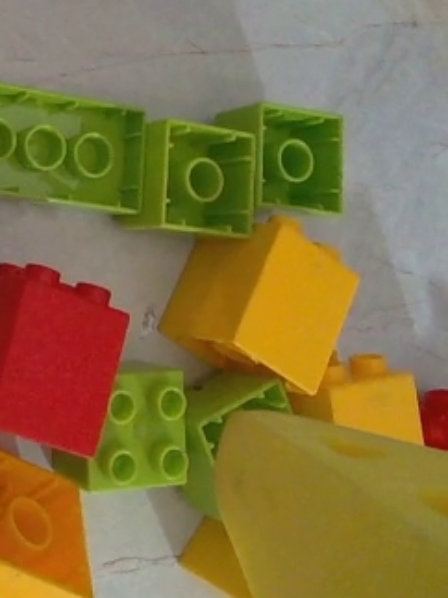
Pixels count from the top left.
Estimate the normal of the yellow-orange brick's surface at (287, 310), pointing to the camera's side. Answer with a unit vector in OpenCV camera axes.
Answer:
[0.67, 0.04, -0.74]
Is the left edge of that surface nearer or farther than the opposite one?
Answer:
Nearer.
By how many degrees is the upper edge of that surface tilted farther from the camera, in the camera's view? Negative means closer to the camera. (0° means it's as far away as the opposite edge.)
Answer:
-4
